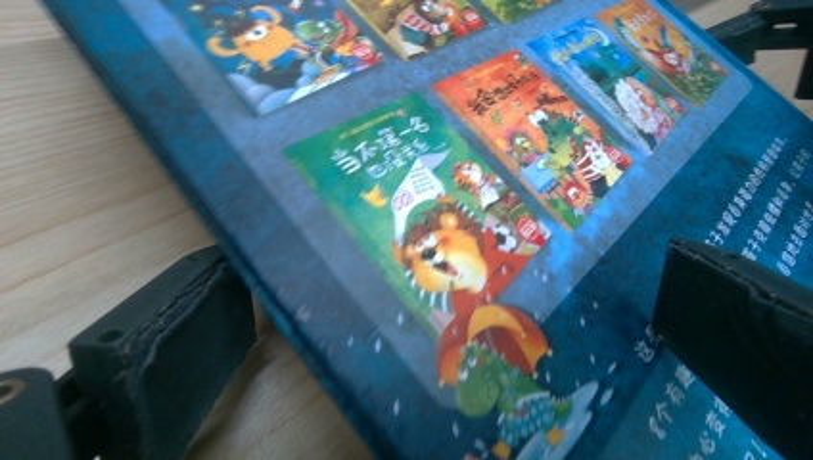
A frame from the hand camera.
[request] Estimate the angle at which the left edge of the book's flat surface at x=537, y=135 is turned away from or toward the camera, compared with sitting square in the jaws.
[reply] 16 degrees toward
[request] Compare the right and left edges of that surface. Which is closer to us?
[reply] Left
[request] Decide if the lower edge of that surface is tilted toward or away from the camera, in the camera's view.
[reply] Toward
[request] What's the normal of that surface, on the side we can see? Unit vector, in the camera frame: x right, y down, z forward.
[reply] (0.28, -0.46, -0.85)
